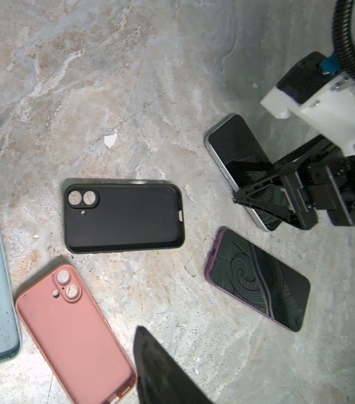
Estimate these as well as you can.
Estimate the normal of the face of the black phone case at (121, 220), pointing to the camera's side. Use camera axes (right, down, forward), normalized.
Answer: [0.61, -0.13, -0.78]
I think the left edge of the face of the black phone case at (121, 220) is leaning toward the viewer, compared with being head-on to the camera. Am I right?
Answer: yes
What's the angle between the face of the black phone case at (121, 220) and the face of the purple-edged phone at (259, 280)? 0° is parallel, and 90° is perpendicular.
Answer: 1°
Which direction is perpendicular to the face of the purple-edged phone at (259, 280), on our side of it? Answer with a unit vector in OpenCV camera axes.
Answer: [0.61, -0.15, -0.78]
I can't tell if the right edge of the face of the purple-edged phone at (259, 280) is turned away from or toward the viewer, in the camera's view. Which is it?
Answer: away
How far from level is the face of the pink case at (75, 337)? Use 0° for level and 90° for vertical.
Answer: 0°
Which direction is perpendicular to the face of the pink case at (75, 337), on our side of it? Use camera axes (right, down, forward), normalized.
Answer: [0.62, -0.12, -0.78]
